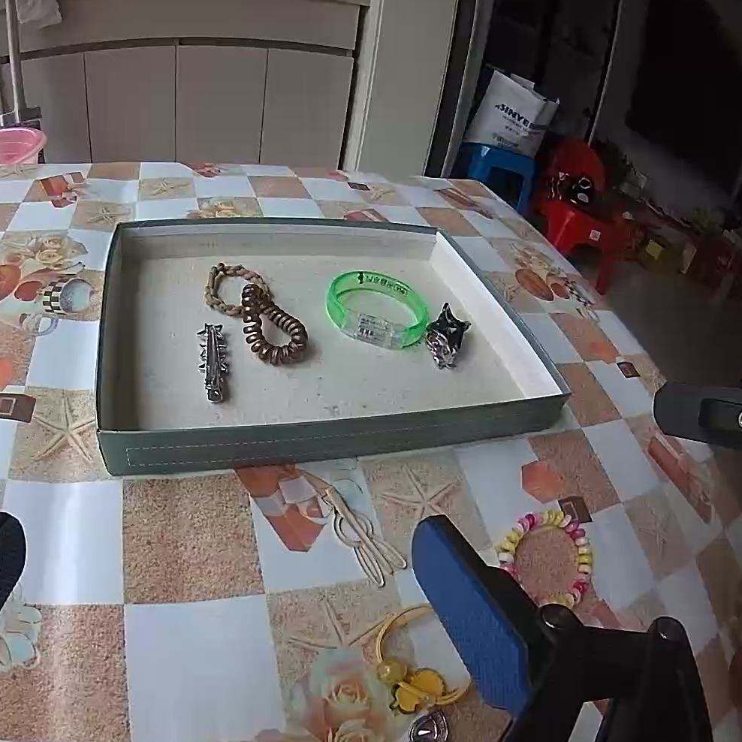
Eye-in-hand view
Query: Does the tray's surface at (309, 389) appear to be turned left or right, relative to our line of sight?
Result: right
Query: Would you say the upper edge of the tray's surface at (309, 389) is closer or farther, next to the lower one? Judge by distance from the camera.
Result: farther
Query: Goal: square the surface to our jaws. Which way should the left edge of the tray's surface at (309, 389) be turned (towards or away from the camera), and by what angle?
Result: turn it 1° away from the camera
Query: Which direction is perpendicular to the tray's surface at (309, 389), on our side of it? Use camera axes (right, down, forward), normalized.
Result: (0.27, -0.70, -0.66)
